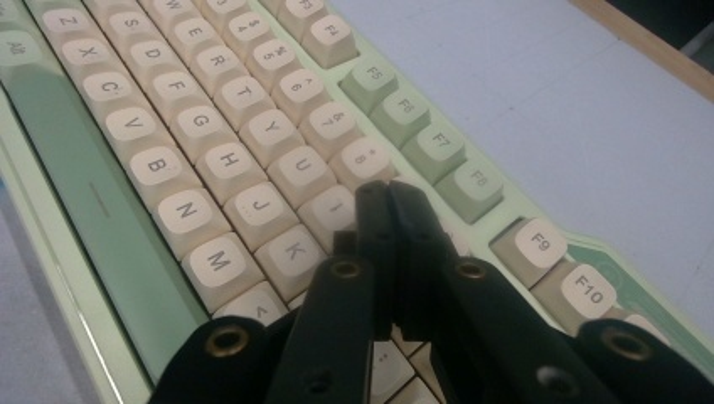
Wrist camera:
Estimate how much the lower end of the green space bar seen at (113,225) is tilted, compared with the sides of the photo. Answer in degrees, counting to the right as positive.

28

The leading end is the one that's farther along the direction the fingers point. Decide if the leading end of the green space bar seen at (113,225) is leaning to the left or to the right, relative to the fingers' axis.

Left.

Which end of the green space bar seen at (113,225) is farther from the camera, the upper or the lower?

Upper.

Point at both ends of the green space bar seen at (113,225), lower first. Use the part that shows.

(186,360) and (27,66)

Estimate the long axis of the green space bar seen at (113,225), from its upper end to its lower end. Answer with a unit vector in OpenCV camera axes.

x=0.61, y=0.74, z=-0.29

